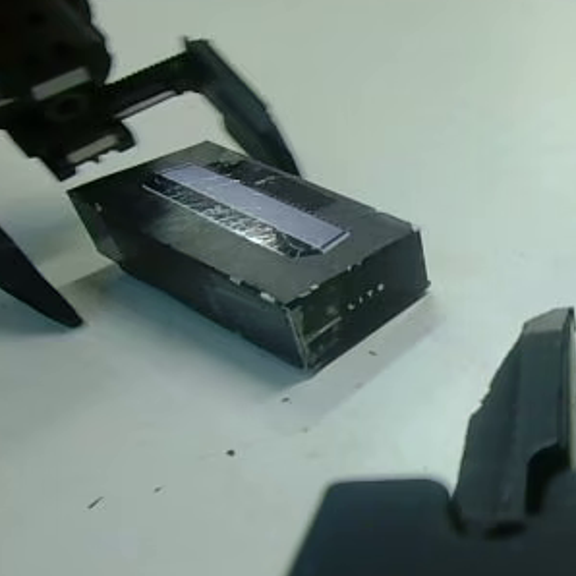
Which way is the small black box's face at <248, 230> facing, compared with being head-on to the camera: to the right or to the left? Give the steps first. Normal (right, down, forward): (-0.28, -0.78, -0.56)
Result: Left
